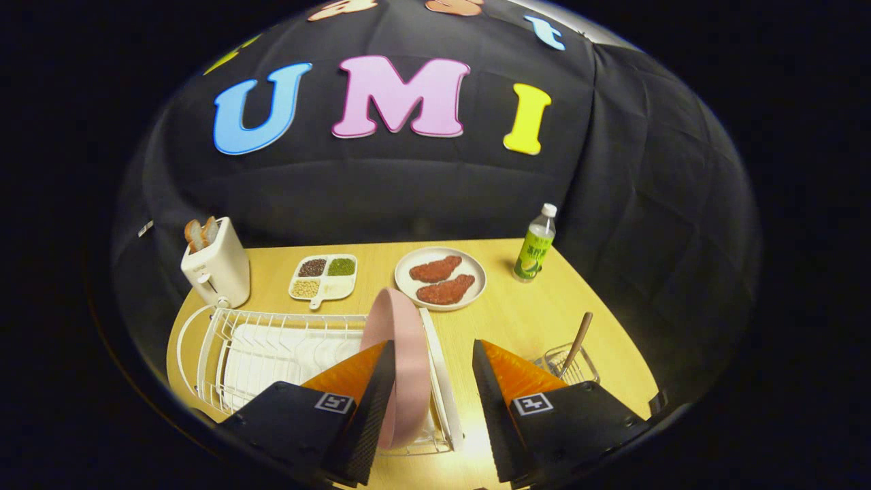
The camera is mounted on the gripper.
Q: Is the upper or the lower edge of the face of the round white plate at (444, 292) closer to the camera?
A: the lower edge
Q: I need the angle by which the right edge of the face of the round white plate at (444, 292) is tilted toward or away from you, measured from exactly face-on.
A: 2 degrees away from me
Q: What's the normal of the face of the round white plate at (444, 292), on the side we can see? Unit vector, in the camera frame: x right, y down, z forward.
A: [0.00, -0.81, -0.58]
